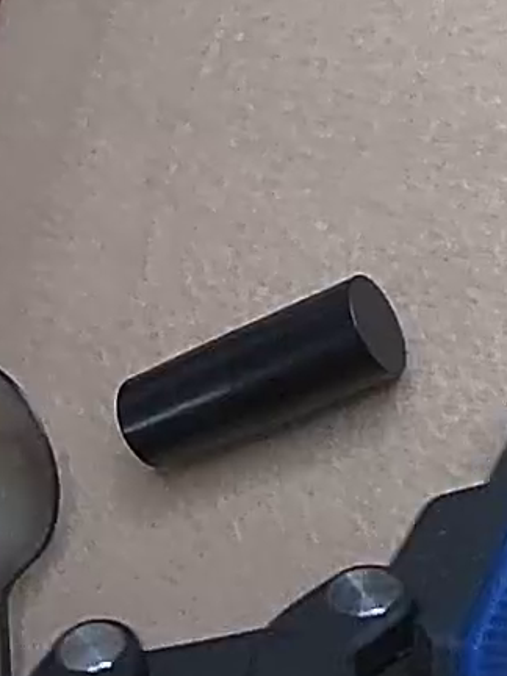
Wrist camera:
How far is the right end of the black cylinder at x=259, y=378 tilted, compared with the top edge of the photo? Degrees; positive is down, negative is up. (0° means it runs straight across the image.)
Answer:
-23
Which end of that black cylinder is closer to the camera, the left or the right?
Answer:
right
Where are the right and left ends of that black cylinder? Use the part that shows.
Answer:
x=399, y=321 and x=122, y=435
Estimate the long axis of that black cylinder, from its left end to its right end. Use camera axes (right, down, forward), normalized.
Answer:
x=0.79, y=-0.34, z=-0.51
